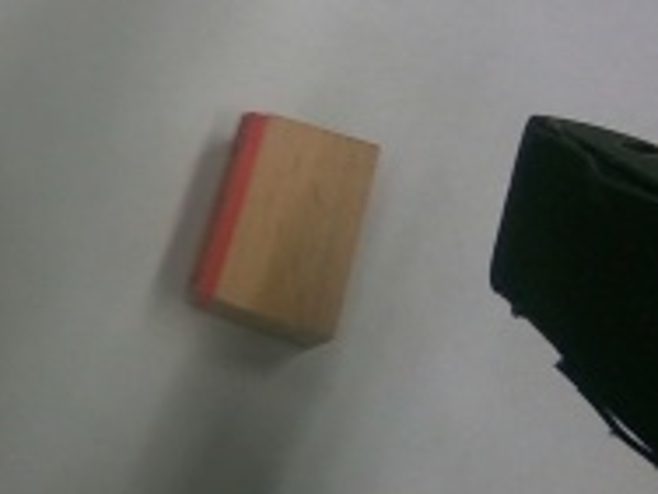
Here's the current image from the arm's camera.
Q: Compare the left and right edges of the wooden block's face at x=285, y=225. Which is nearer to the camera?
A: Left.
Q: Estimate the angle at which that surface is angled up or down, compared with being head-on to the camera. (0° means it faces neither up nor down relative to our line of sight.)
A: Up by 13 deg.
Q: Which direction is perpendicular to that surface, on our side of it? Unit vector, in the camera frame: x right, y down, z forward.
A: x=0.28, y=-0.20, z=-0.94
